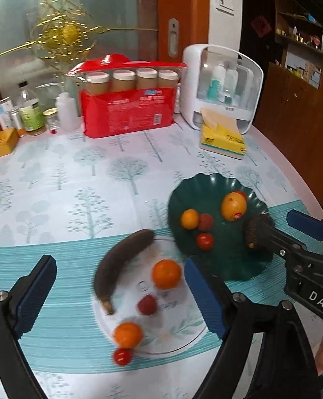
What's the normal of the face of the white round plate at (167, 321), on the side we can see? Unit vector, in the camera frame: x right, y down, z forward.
[0.14, -0.64, -0.76]
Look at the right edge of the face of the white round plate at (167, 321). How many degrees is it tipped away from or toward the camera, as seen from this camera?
away by 11 degrees
